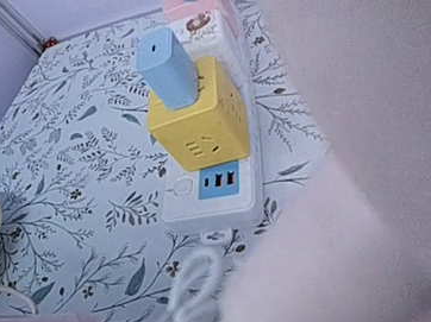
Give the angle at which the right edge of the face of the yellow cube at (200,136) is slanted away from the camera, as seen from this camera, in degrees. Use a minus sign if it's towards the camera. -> -1
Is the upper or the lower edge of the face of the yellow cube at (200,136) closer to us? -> The upper edge
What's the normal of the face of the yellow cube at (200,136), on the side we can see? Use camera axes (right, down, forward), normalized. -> x=-0.01, y=0.78, z=-0.62
